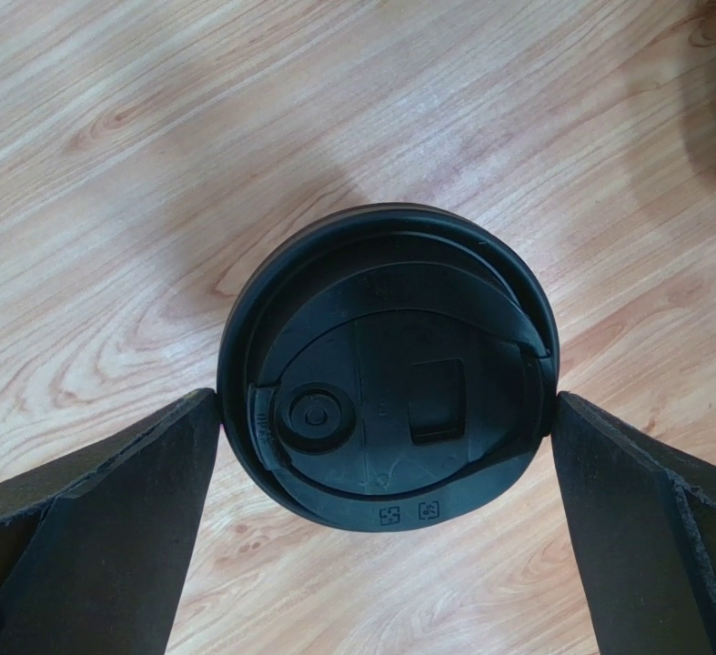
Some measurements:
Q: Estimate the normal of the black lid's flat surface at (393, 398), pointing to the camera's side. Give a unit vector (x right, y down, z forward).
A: x=0.06, y=0.30, z=-0.95
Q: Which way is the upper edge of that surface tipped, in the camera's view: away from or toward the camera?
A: toward
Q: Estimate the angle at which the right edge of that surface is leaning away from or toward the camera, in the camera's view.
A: away by 7 deg
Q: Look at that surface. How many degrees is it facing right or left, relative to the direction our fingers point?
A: right by 8 deg
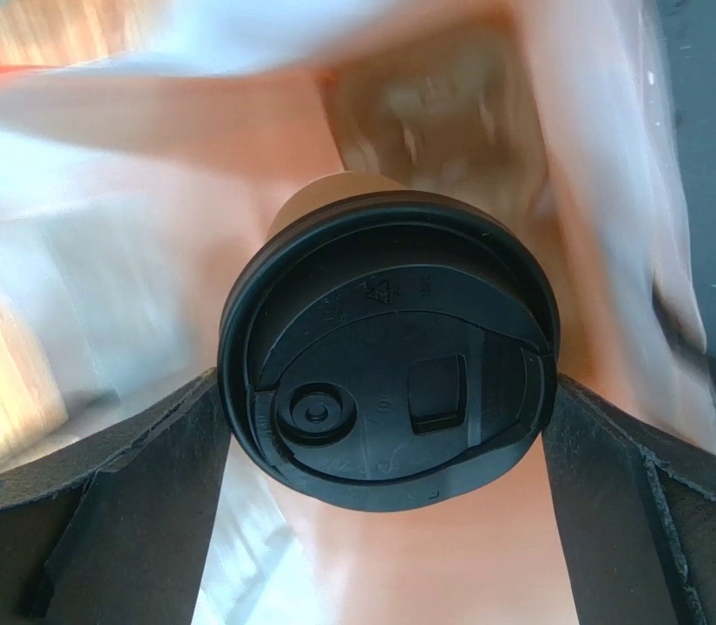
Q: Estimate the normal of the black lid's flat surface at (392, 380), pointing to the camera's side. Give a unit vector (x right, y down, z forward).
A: x=0.06, y=0.41, z=-0.91
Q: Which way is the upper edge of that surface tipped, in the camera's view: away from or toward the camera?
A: toward
